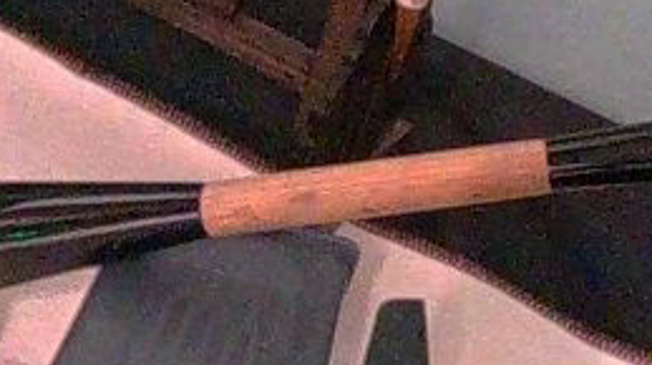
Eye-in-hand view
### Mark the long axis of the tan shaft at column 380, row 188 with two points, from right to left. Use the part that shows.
column 547, row 166 and column 201, row 213

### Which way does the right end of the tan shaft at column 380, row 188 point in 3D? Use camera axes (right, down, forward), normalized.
[0.96, -0.12, -0.25]

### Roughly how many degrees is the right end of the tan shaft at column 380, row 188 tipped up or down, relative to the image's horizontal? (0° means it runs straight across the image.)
Up by 8°

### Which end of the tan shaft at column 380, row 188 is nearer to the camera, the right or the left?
The right end

